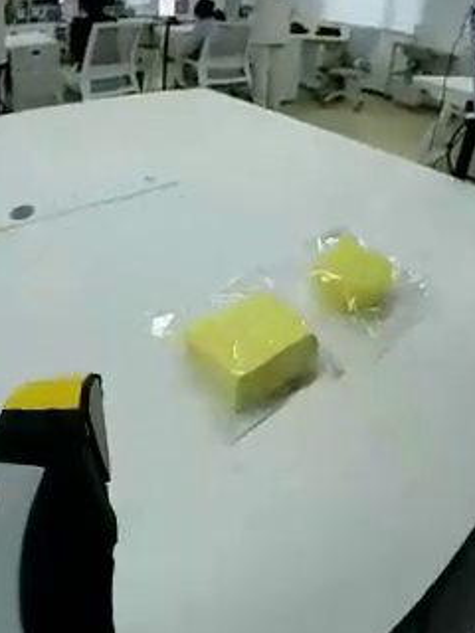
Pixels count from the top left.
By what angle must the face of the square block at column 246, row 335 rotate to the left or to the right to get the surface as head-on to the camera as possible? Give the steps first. Normal (right, down, forward): [0.00, -0.76, -0.65]
Result: turn it to the left by 1 degree
